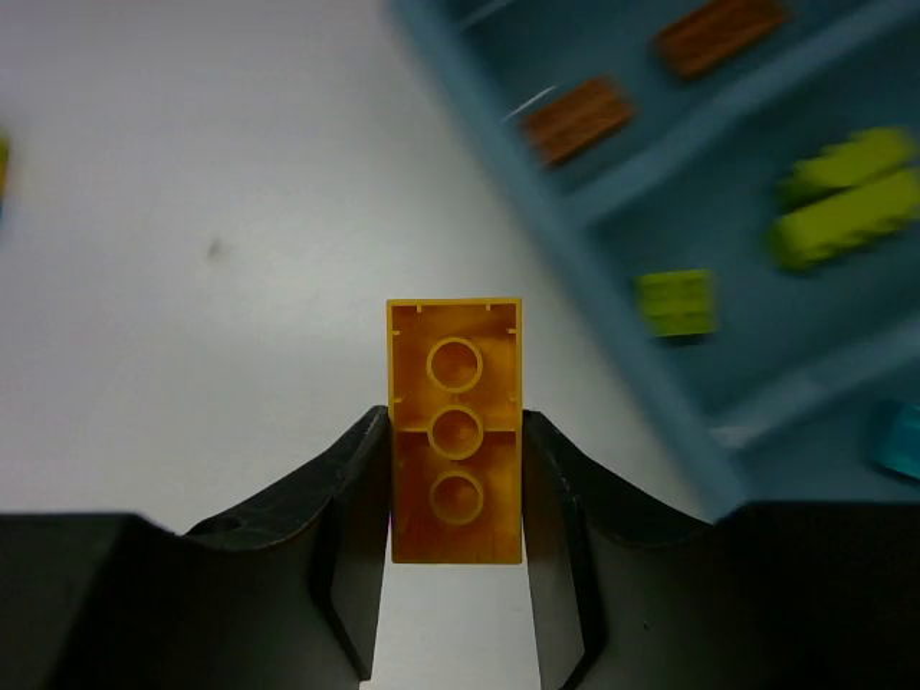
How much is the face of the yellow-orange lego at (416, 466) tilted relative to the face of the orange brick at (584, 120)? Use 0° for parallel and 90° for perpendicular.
7°
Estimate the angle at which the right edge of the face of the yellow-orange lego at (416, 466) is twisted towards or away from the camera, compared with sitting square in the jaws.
0°
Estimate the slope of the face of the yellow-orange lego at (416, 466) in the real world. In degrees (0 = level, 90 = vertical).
5°
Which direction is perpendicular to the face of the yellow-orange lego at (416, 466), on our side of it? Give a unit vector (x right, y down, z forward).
[-0.01, -0.04, -1.00]
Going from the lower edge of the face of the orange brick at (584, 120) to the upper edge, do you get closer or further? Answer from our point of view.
Further
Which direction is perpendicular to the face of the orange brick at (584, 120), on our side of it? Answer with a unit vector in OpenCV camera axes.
[-0.09, -0.15, -0.98]
